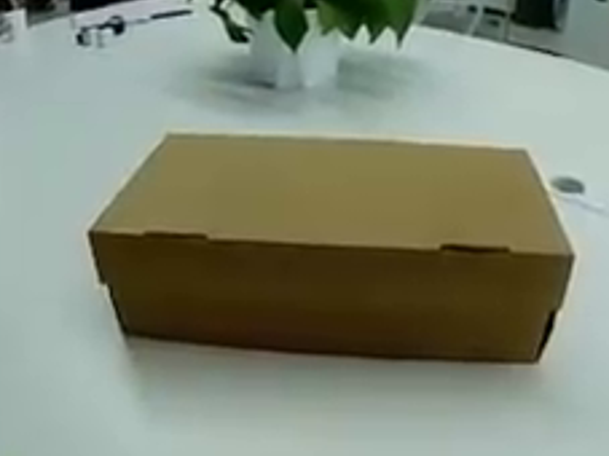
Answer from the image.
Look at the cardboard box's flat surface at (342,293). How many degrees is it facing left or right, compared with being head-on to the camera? left by 6 degrees
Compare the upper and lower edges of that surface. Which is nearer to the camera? upper
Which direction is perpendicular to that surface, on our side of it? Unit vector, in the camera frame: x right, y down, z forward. x=-0.14, y=0.56, z=-0.82
